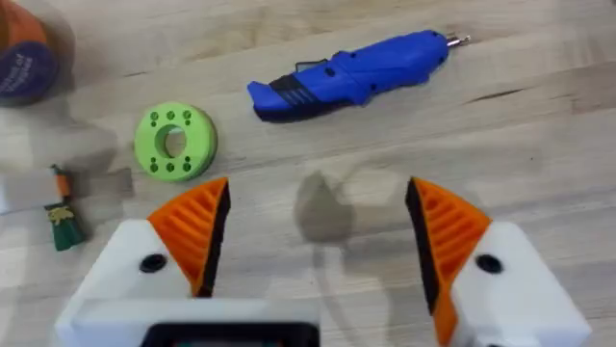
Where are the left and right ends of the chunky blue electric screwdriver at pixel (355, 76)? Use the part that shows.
(255, 111) and (469, 36)
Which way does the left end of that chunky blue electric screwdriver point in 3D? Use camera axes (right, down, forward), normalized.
(-0.94, 0.31, 0.12)
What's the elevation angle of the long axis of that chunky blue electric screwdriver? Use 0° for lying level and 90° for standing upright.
0 degrees
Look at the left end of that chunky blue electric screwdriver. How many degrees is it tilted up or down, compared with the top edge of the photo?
Down by 19 degrees
